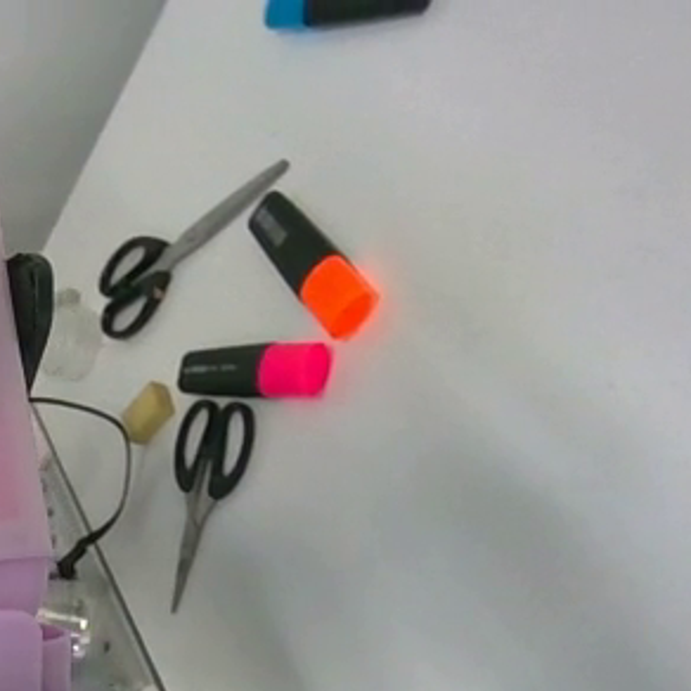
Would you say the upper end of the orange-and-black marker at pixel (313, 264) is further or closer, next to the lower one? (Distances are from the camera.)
further
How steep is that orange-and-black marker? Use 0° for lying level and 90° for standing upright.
0 deg
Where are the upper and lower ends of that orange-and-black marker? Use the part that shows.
(259, 203) and (365, 325)
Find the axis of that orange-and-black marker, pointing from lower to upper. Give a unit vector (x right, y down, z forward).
(-0.46, -0.57, 0.69)
